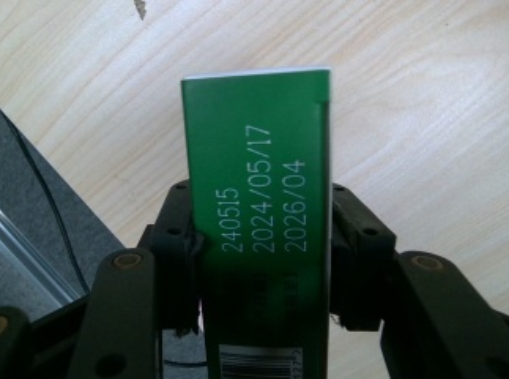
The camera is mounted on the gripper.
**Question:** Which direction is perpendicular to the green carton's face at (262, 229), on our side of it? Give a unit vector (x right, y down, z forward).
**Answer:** (-0.05, 0.25, -0.97)

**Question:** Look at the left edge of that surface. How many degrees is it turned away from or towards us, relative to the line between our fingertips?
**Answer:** 7° away.

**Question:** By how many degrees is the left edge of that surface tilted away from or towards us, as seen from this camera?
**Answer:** 2° away.

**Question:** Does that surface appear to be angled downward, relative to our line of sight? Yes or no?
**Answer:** Yes.

